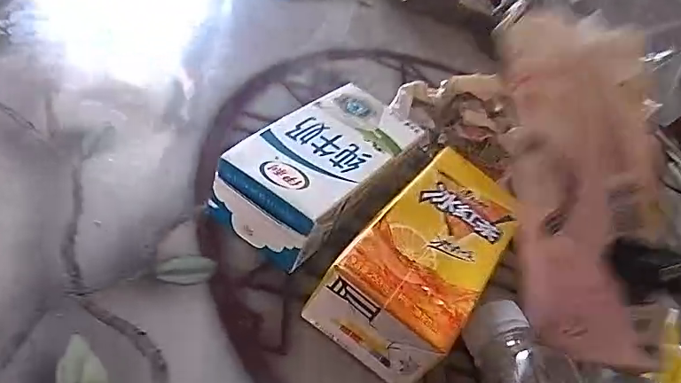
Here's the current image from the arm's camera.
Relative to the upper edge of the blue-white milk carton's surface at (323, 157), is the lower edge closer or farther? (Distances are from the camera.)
closer
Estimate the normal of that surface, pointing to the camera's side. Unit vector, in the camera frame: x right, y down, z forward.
(0.34, -0.69, -0.64)
